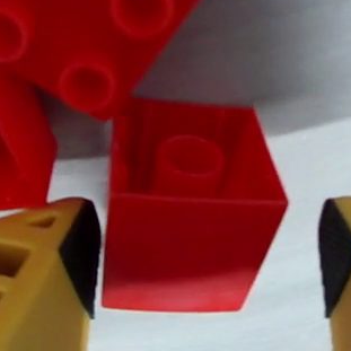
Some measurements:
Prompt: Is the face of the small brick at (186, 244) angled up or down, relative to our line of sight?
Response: down

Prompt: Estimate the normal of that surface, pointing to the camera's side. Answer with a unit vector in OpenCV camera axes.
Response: [0.06, 0.63, -0.78]

